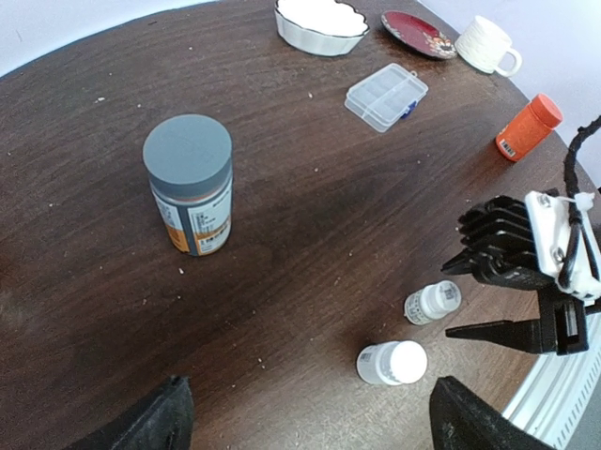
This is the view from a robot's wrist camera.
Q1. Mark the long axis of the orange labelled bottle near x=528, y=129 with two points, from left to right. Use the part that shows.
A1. x=502, y=154 and x=554, y=103

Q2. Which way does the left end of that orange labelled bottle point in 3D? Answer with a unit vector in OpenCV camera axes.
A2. x=-0.19, y=0.43, z=0.88

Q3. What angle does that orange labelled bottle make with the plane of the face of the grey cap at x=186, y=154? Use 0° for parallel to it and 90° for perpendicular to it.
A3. 89 degrees.

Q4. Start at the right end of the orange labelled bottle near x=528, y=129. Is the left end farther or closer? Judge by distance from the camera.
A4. Farther.

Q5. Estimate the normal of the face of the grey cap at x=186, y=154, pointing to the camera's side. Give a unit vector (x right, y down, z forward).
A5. x=0.21, y=-0.42, z=-0.88

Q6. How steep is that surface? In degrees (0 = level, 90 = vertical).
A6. 1 degree.

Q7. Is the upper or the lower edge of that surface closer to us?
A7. The lower edge.

